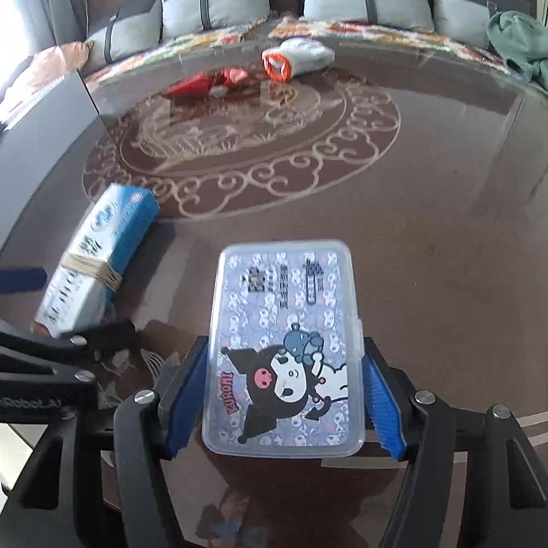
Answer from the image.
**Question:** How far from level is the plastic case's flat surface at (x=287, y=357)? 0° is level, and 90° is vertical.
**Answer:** 3 degrees

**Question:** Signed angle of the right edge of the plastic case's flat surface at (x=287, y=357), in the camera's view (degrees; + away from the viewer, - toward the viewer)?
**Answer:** -2

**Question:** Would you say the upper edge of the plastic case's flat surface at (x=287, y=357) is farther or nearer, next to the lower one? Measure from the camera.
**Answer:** Farther

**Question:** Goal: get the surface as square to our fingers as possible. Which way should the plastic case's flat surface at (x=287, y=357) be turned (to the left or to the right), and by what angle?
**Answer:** Turn it 5 degrees right

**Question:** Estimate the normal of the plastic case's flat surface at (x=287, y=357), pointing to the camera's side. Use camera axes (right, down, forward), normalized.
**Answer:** [-0.08, -0.48, -0.87]

